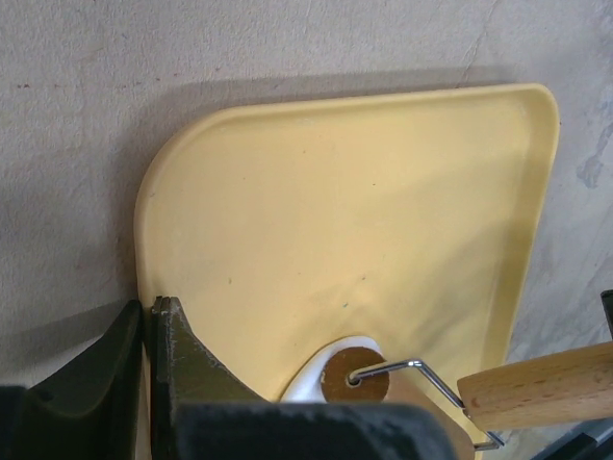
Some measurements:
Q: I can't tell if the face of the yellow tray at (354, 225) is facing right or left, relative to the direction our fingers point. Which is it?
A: right
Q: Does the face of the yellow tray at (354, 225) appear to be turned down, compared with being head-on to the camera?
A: yep
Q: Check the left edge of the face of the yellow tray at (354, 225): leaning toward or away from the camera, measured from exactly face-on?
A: toward
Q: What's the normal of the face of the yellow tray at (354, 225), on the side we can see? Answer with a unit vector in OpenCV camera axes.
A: [0.67, 0.28, -0.69]
